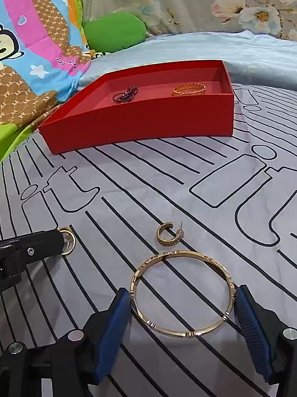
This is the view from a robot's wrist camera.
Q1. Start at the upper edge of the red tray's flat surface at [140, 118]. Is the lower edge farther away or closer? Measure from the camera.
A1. Farther away.

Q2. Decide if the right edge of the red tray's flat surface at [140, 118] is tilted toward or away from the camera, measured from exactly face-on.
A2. Toward.

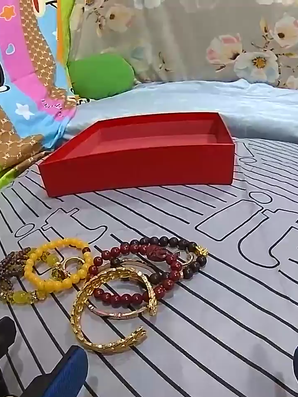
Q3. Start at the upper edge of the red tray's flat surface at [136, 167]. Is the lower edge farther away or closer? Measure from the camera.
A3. Farther away.

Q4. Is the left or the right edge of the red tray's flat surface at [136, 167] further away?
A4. Left.

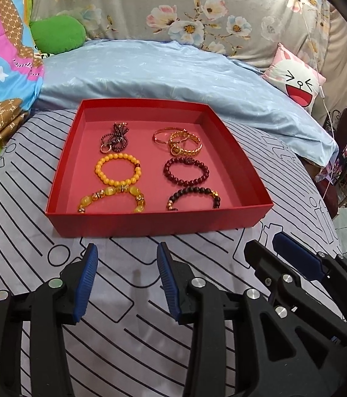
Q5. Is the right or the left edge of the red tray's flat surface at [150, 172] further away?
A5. Right.

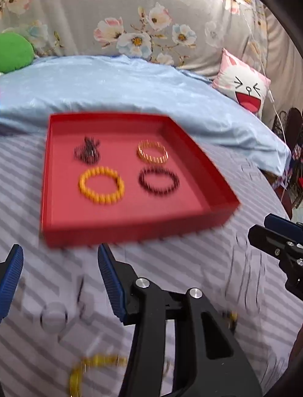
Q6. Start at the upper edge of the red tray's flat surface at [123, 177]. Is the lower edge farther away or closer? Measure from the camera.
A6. Closer.

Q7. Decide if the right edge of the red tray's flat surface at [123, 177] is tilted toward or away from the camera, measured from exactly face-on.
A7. Away.

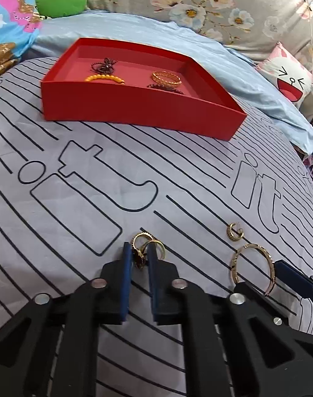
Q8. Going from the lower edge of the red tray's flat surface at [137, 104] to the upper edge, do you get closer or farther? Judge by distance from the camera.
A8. Closer.

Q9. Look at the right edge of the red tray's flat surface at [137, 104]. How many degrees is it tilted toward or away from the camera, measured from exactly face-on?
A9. 6° away.

